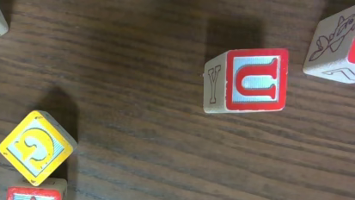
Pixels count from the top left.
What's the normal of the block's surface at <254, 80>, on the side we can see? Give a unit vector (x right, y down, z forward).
(0.24, -0.07, -0.97)
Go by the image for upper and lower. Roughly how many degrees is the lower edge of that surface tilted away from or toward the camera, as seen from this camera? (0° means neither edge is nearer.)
7° toward the camera
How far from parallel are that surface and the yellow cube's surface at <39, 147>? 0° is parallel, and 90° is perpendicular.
1°
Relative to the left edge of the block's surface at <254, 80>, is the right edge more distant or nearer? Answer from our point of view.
more distant
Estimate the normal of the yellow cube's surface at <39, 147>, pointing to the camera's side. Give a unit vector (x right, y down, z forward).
(0.26, -0.05, -0.96)
